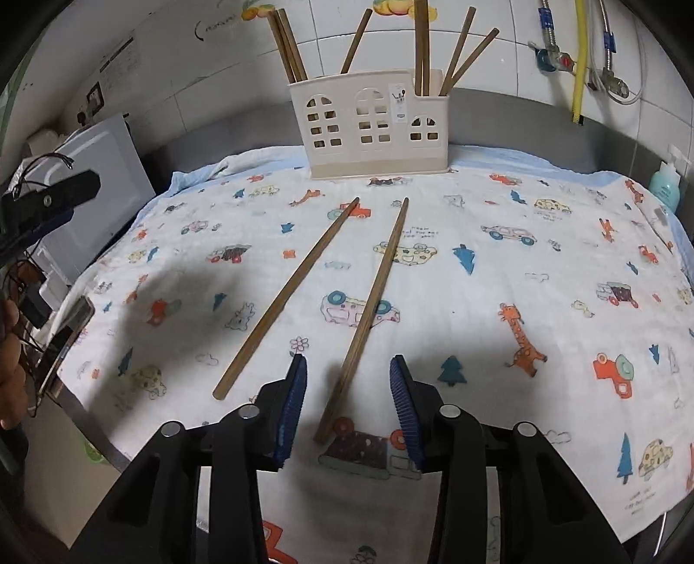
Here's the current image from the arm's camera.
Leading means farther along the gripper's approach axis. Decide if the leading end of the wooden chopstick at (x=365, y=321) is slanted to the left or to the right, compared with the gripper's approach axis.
Right
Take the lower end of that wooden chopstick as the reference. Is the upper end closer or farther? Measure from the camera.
Farther
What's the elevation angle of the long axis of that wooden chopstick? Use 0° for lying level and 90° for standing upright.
0 degrees
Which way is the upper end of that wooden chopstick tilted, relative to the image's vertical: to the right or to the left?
Right
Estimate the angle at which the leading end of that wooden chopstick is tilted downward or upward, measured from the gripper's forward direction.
Up by 36 degrees
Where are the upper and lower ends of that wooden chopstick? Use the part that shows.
(x=408, y=198) and (x=319, y=443)
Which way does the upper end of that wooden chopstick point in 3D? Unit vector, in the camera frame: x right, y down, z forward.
[0.32, -0.70, 0.64]
